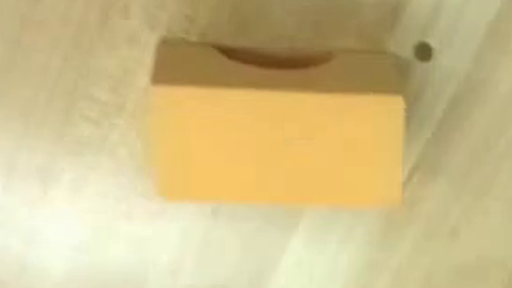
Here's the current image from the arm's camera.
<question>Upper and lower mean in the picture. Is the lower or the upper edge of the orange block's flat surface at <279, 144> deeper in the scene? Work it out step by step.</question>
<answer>Normal (right, down, forward): (-0.01, 0.30, -0.95)
Result: lower</answer>
